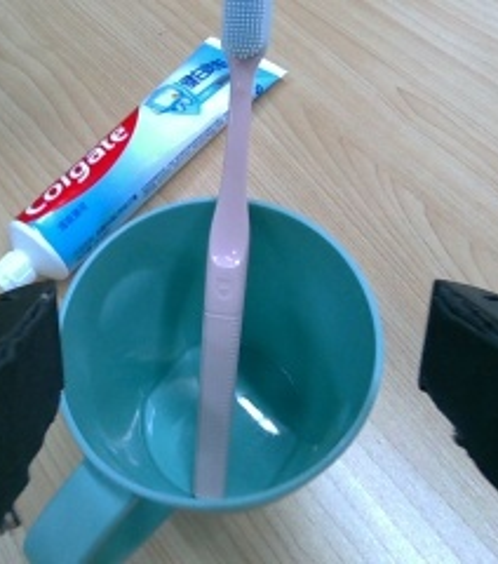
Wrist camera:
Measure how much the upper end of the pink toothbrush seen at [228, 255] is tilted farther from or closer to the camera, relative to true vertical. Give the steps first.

Ends: upper [248, 0]; lower [208, 498]
Axis, lower to upper (right, down, forward): (0.09, -0.92, -0.38)
Up: (0.01, -0.47, -0.88)
Result: 39 degrees farther from the camera

